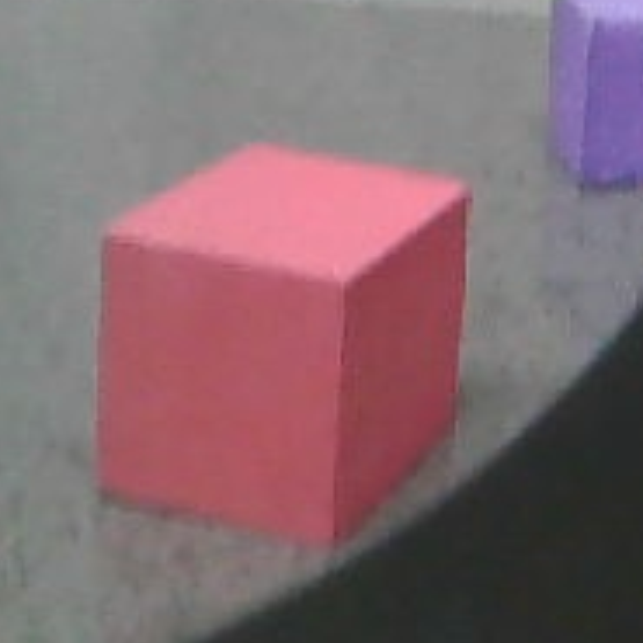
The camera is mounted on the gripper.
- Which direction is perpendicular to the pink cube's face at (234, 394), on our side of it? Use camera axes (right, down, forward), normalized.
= (-0.50, 0.37, -0.78)
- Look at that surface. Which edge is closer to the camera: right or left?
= right
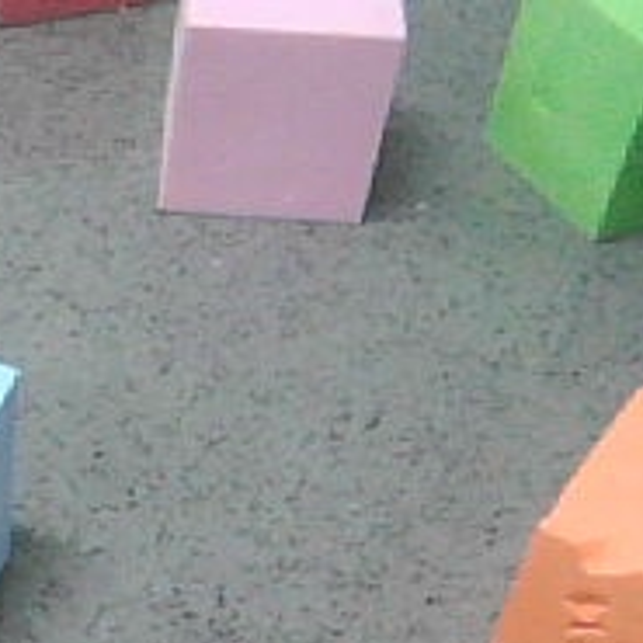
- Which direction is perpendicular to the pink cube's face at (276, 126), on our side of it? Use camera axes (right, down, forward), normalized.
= (0.04, 0.59, -0.81)
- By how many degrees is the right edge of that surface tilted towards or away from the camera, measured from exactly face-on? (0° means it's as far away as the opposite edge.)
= 2° away
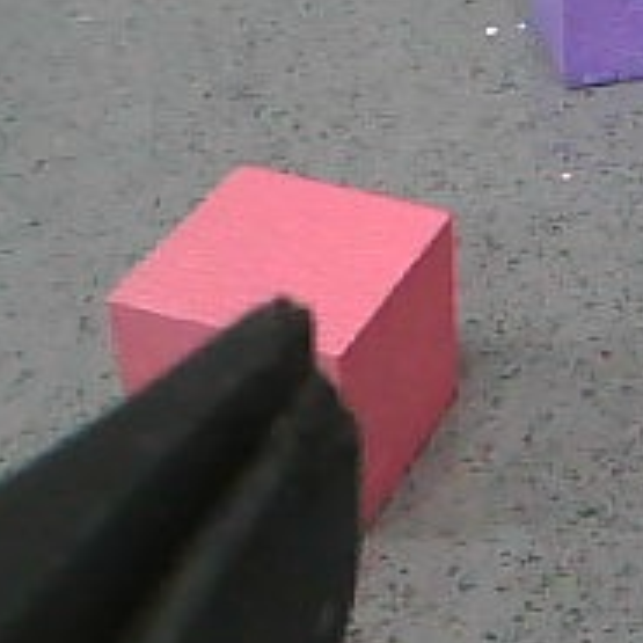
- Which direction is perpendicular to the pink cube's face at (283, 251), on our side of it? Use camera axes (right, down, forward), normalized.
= (-0.08, -0.77, -0.63)
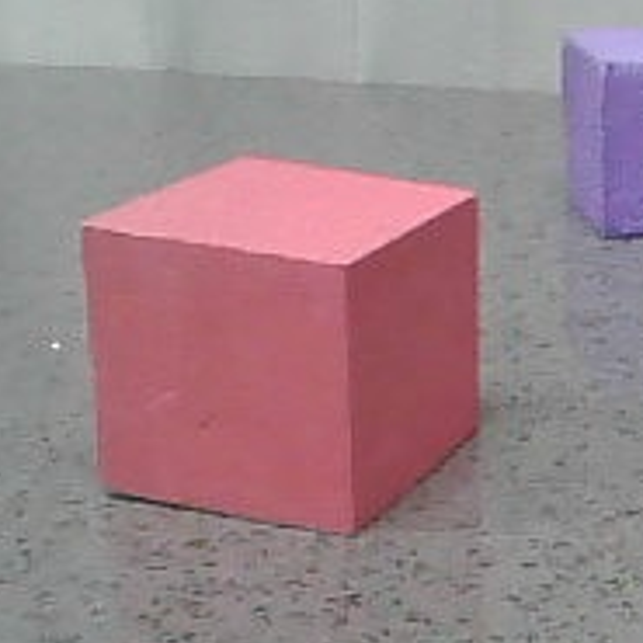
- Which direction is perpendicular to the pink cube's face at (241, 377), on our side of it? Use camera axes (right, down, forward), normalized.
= (-0.52, 0.32, -0.79)
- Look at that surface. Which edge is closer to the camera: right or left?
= right
